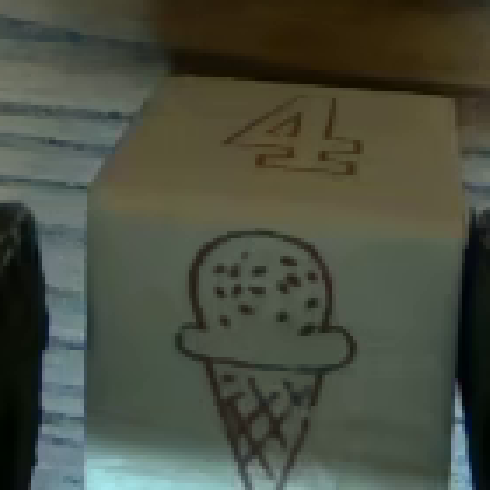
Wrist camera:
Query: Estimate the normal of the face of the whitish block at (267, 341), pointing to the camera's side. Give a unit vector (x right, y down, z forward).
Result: (-0.13, 0.37, -0.92)
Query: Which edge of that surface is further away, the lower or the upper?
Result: The lower edge.
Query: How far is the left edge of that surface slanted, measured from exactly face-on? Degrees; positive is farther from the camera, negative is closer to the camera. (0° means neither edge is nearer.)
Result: 7
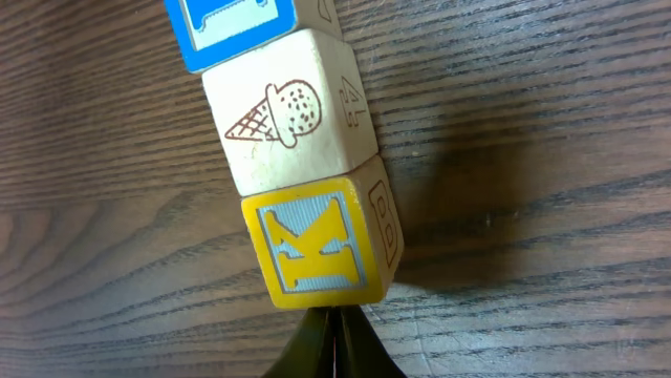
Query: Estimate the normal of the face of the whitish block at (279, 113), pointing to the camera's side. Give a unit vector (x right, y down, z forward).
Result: (-0.29, 0.20, -0.94)
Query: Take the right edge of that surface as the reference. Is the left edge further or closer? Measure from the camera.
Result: Further.
